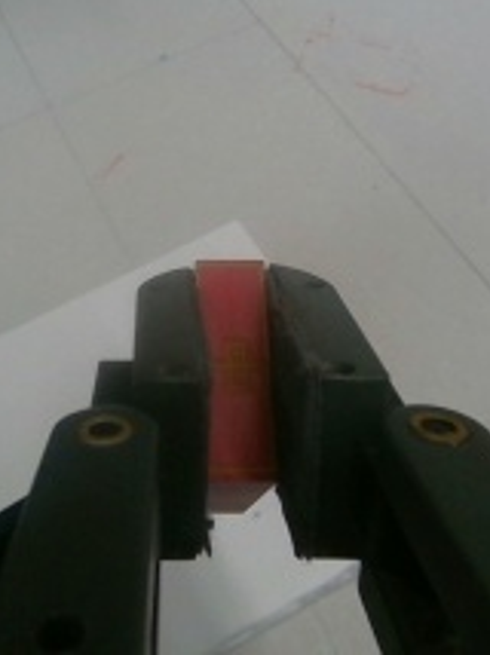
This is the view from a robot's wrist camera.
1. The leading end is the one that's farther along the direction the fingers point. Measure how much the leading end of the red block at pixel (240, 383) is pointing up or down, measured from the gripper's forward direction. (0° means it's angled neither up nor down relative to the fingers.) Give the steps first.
Ends: upper (234, 260); lower (246, 512)
Axis, lower to upper (right, down, forward): [-0.05, -0.89, 0.46]
Fingers: [-0.11, -0.35, 0.93]
Result: 42° up
